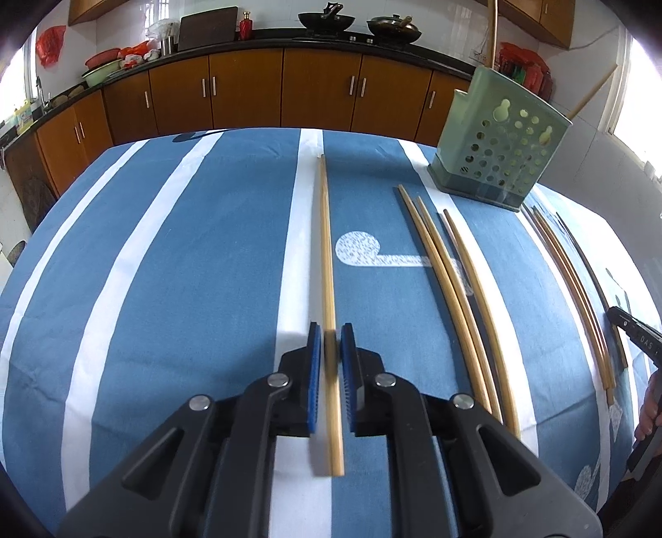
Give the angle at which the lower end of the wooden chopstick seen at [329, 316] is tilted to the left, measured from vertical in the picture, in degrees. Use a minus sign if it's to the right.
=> -3
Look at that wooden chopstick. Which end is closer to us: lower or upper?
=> lower
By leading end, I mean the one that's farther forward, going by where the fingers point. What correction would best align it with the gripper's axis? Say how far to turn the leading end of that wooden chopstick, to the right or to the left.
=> turn it 3 deg right
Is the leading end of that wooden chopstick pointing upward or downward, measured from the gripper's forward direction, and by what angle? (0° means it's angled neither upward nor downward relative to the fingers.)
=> 36 deg up
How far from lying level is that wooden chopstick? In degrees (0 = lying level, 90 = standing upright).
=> 0 deg
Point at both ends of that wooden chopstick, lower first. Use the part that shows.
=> [337, 476] and [322, 154]
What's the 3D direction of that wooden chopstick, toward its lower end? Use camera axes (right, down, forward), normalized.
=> [0.04, 0.78, -0.63]
